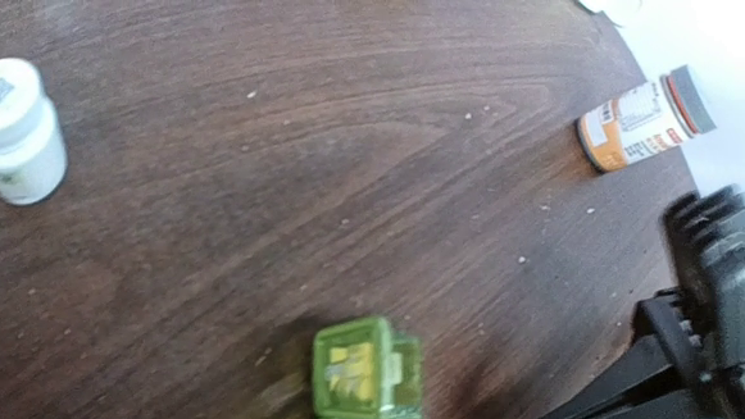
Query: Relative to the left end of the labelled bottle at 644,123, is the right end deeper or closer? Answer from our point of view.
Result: Closer.
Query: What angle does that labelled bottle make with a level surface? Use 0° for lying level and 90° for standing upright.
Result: 89 deg.
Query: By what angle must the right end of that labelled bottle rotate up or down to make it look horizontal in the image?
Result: Turn it down by 24 deg.
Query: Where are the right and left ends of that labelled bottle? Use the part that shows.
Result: 706,97 and 584,150
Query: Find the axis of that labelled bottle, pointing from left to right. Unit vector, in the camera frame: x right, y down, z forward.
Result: (0.50, -0.34, -0.80)
